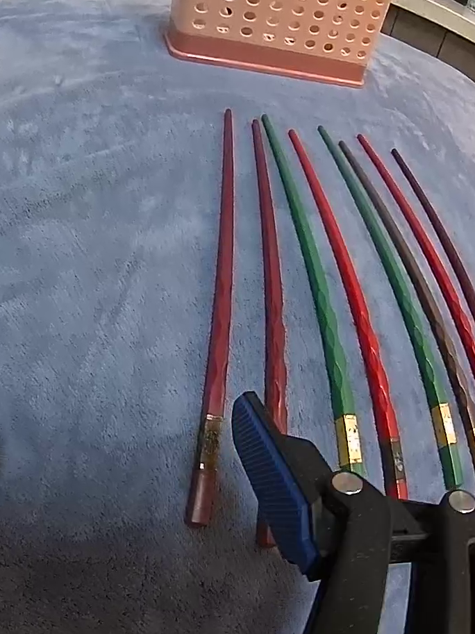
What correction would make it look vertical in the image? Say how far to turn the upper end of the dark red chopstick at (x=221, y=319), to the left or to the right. Turn it to the left by 4°.
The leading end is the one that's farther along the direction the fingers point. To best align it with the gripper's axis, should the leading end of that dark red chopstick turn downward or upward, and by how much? Turn it downward by 40°.
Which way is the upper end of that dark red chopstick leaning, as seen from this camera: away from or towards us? Away from us.
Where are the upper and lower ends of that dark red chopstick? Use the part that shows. (x=227, y=109) and (x=196, y=526)
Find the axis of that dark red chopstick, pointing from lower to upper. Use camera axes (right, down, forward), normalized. x=0.04, y=-0.85, z=0.53
